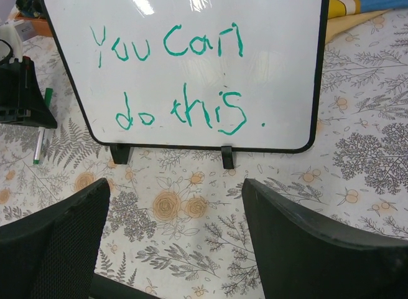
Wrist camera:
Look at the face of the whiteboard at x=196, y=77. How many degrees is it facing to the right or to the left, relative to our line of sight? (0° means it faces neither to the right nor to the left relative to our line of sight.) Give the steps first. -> Normal (right, down, forward): x=-0.26, y=0.53, z=-0.81
Result: 17 degrees left
